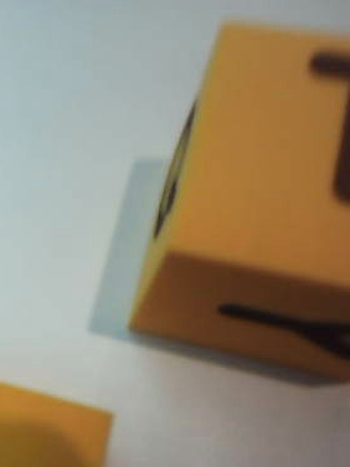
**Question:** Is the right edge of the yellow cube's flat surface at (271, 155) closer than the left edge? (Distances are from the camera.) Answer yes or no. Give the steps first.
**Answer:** Normal (right, down, forward): (0.19, -0.46, -0.87)
Result: no

